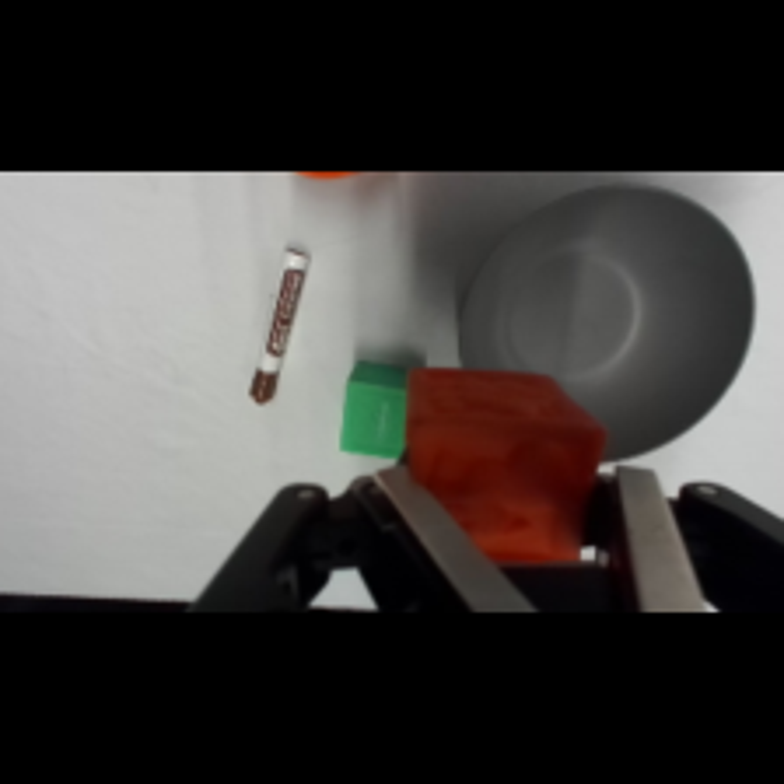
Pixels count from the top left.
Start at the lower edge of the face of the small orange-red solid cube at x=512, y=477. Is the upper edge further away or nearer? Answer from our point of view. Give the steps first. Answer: Normal (right, down, forward): (0.01, 0.25, -0.97)
Result: nearer
